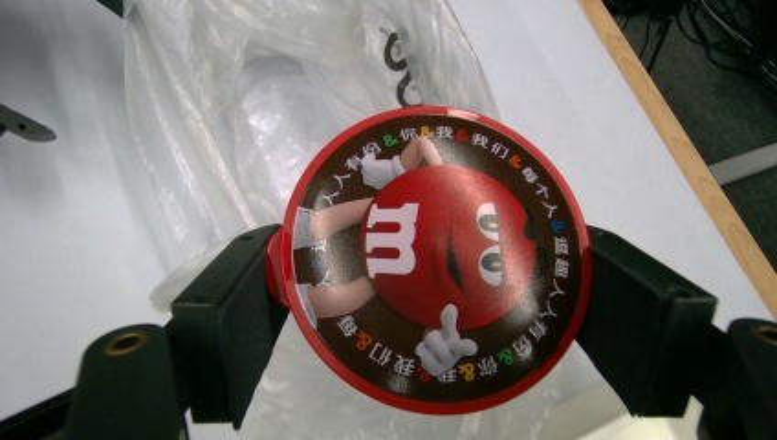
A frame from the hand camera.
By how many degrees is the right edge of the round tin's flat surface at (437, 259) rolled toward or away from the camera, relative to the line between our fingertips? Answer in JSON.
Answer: {"direction": "away", "degrees": 1}
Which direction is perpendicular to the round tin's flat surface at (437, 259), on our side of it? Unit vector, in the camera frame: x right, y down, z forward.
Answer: (0.02, -0.12, -0.99)
